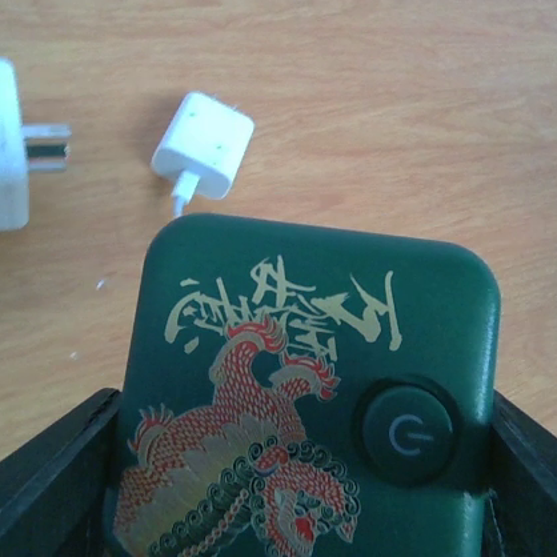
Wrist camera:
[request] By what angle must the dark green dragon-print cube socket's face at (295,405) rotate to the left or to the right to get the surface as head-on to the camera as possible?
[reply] Turn it to the right by 4 degrees
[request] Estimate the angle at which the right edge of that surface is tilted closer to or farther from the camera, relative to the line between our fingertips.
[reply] Closer to the camera by 3 degrees
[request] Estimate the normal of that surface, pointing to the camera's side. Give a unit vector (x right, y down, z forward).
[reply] (-0.10, -0.10, -0.99)
